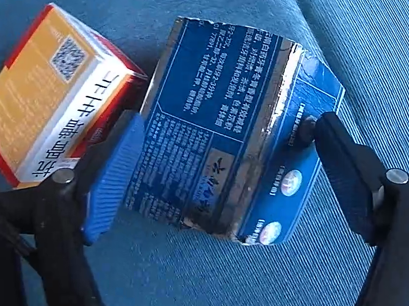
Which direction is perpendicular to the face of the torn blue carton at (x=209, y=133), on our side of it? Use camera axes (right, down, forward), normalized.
[-0.42, 0.06, -0.91]
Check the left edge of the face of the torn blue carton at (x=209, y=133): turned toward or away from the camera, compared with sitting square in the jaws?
away
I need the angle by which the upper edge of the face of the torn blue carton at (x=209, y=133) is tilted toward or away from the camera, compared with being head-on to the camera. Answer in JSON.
{"direction": "none", "degrees": 0}
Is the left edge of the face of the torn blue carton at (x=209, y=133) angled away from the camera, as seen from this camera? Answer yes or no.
yes
